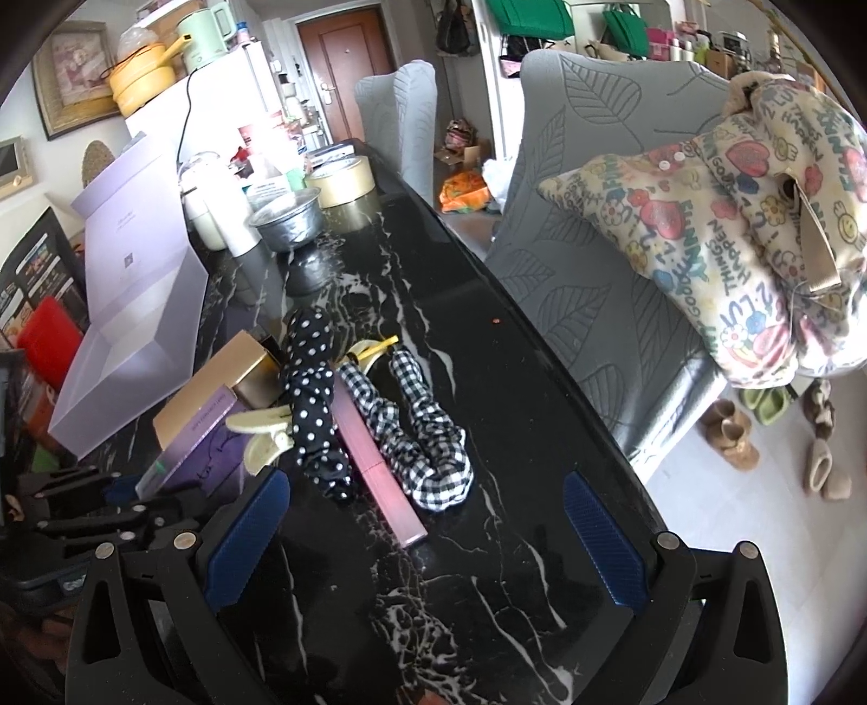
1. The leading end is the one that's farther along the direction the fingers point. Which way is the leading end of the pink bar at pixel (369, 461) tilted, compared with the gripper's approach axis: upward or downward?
Up.
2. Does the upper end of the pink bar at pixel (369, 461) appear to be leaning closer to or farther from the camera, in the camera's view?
Farther.
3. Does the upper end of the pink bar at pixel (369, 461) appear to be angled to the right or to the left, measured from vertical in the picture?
Left.
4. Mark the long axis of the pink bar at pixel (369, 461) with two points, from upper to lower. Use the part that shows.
(327, 378) and (415, 542)
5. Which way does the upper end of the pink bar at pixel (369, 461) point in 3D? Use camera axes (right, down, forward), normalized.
[-0.51, -0.72, 0.47]
